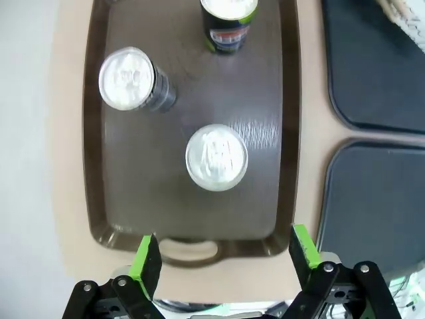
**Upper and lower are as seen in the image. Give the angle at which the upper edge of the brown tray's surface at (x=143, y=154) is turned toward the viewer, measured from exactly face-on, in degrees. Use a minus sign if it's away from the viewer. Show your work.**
Normal (right, down, forward): (-0.02, 0.14, -0.99)
Result: 7

